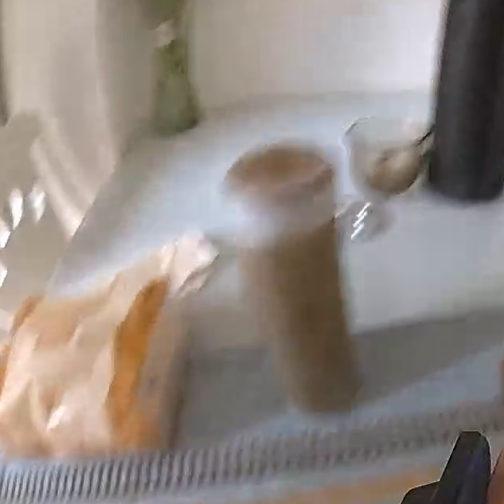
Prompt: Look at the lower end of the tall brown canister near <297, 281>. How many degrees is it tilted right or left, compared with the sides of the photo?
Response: 11 deg right.

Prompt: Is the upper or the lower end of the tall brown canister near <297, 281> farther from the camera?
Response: The lower end.

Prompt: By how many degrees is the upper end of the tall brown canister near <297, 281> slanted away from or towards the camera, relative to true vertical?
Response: 0 deg.

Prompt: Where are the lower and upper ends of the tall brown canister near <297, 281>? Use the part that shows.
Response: <331, 414> and <276, 145>

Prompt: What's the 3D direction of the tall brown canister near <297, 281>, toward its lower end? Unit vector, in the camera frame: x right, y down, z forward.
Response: [0.22, 0.81, 0.55]

